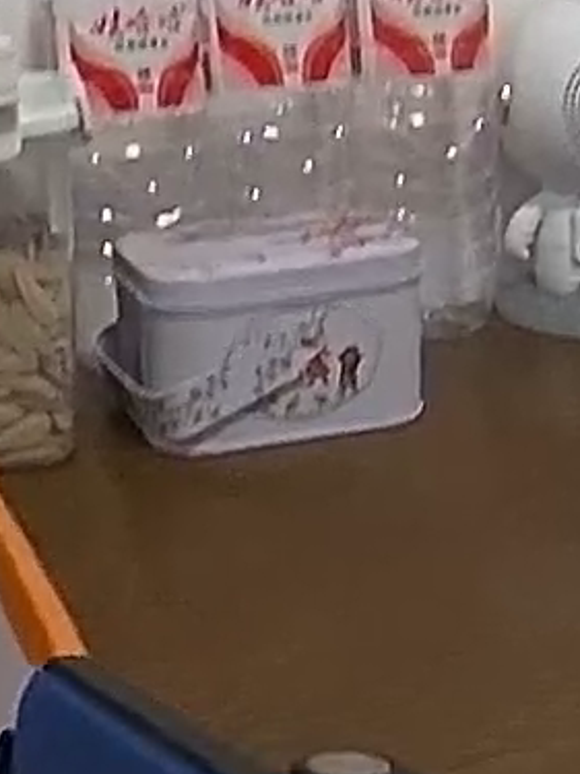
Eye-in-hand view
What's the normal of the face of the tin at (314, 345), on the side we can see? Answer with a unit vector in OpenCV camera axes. [0.40, 0.19, -0.90]
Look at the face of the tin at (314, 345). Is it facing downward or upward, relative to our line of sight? down
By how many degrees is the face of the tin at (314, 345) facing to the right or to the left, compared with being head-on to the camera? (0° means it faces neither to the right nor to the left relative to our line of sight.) right by 25 degrees
